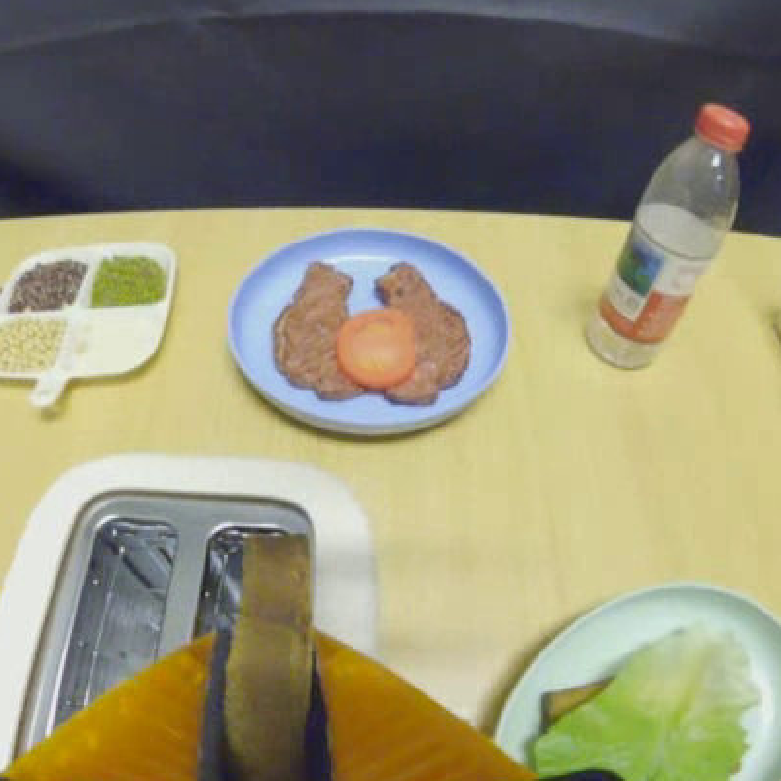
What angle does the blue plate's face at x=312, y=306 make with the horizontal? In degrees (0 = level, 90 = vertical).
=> 1 deg.
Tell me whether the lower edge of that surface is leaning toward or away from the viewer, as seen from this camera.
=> Toward.
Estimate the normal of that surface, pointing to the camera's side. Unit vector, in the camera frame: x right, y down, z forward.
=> [0.05, -0.58, -0.81]
